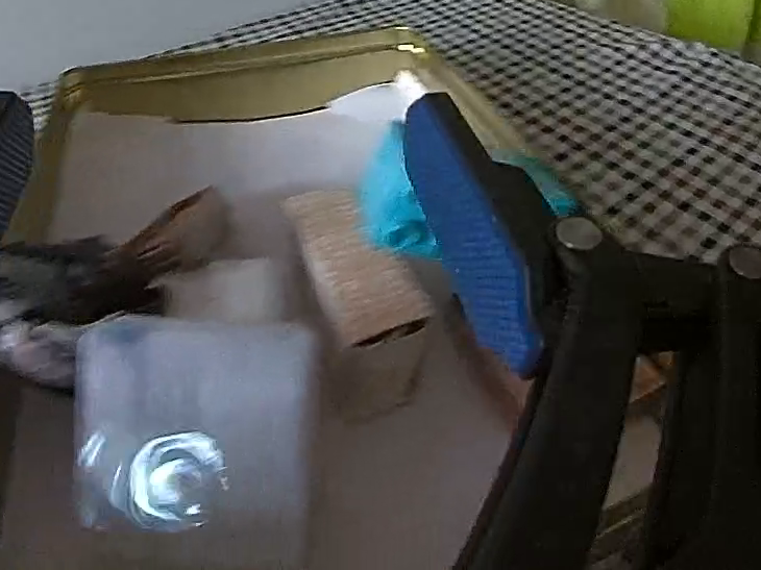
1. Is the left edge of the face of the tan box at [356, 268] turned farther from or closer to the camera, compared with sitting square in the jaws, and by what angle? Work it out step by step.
Normal (right, down, forward): [-0.02, -0.71, -0.71]
Line between the fingertips: [0.97, -0.07, 0.24]
Result: 8 degrees farther from the camera
